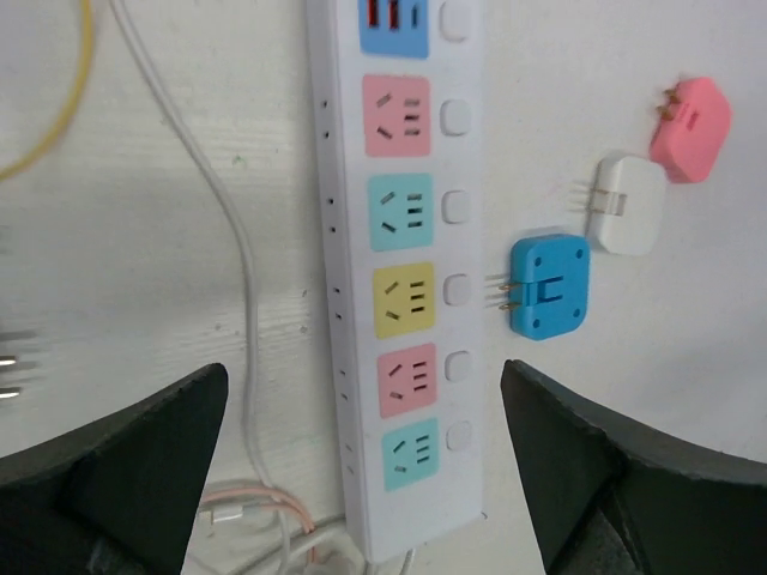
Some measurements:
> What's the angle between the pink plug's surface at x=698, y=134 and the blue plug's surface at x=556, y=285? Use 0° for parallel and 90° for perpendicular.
1 degree
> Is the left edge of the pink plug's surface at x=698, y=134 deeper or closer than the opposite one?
closer
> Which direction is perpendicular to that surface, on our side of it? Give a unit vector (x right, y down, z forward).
x=0.42, y=0.19, z=-0.89
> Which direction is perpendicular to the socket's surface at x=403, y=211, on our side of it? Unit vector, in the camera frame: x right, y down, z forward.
x=0.46, y=0.18, z=-0.87
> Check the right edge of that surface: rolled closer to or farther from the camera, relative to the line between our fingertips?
farther from the camera
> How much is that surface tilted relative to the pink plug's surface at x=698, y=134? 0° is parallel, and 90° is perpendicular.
3 degrees
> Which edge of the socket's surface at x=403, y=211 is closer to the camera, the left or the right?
the left edge
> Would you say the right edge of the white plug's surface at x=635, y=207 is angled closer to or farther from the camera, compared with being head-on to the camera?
farther from the camera
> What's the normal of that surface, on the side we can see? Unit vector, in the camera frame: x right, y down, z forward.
x=0.42, y=0.19, z=-0.89
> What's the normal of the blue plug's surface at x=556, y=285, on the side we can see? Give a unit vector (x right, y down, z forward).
x=0.44, y=0.19, z=-0.88
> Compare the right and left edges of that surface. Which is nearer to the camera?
the left edge
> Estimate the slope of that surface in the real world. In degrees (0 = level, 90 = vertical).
1 degree
